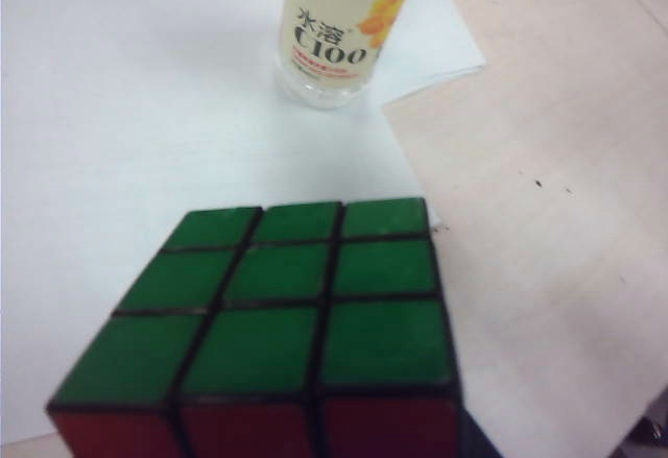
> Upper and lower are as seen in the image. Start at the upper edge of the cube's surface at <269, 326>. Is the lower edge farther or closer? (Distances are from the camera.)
Closer.
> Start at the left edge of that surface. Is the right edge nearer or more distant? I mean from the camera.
Nearer.
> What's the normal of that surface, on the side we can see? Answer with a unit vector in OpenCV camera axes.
[-0.15, -0.87, -0.48]
